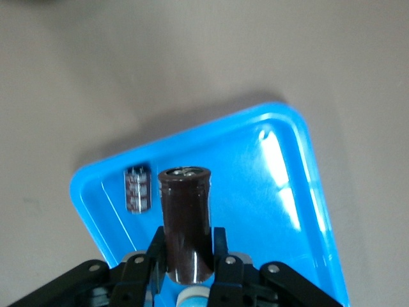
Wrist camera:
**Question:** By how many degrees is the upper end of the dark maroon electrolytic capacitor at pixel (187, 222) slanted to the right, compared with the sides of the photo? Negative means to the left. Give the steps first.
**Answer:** Ends: upper (184, 167); lower (191, 284)
Result: -3

